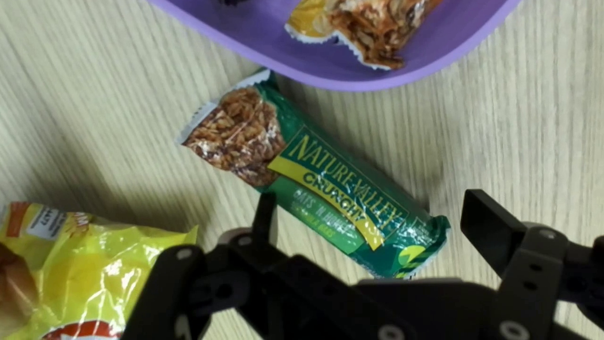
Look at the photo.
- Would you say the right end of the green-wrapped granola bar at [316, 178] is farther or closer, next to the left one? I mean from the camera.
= farther
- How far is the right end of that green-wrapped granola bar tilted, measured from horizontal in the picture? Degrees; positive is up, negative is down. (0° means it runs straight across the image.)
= -38
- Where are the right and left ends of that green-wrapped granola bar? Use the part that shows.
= [428, 265] and [208, 95]
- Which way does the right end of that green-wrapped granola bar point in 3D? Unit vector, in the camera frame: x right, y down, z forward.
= [0.77, 0.60, 0.20]
